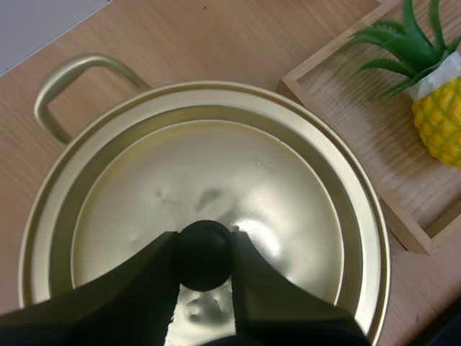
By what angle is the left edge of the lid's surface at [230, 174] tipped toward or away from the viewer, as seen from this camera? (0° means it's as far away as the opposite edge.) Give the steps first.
Normal (right, down, forward): [-0.04, -0.13, -0.99]
Result: Away by 2°
